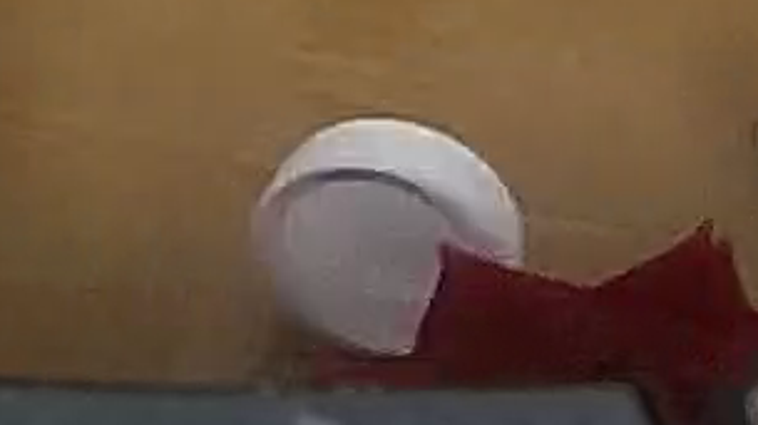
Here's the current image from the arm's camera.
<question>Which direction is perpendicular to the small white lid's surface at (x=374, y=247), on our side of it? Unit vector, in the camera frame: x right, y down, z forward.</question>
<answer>x=-0.31, y=0.00, z=-0.95</answer>
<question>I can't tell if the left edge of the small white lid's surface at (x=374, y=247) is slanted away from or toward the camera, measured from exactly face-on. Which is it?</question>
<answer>Away.</answer>
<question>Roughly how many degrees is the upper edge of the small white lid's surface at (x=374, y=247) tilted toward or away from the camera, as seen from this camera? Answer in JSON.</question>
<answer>{"direction": "toward", "degrees": 1}</answer>
